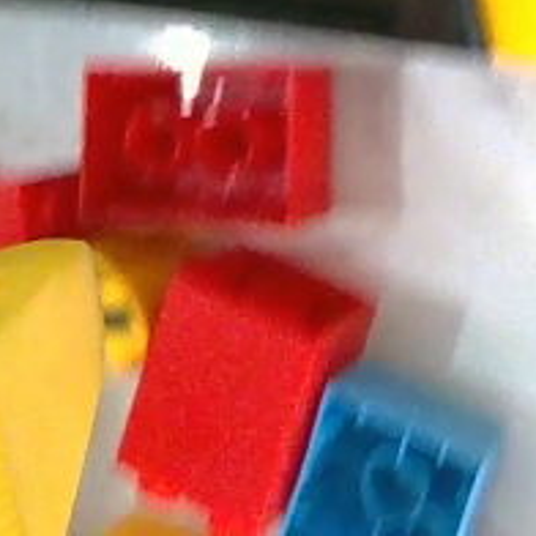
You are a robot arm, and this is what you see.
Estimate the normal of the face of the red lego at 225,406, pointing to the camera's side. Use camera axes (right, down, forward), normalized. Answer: x=-0.44, y=0.20, z=-0.87
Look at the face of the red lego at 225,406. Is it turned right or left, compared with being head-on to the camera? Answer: left
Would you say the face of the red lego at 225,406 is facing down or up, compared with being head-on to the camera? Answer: down
